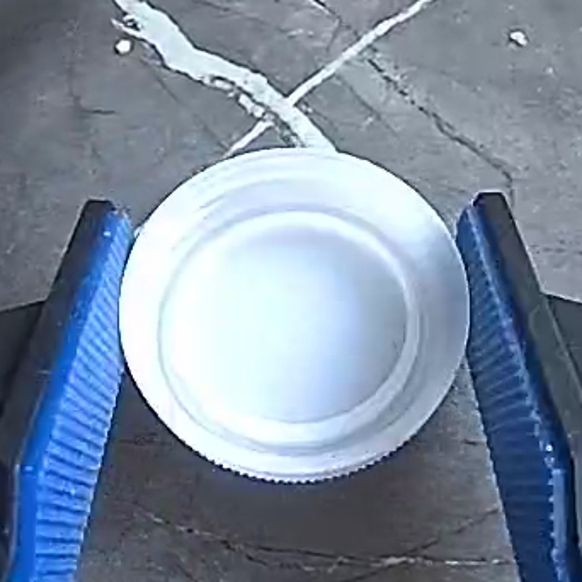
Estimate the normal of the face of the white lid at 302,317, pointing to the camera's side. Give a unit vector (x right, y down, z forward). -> x=-0.11, y=-0.20, z=-0.97
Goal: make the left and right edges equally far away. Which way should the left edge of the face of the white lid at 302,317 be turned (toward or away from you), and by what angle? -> turn it toward me by 6°
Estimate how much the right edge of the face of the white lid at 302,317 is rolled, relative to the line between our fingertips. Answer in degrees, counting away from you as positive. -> -6
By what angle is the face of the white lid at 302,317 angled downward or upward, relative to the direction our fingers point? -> upward by 45°
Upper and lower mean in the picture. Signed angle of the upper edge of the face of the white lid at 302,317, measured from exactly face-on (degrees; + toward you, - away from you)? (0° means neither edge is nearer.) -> -10
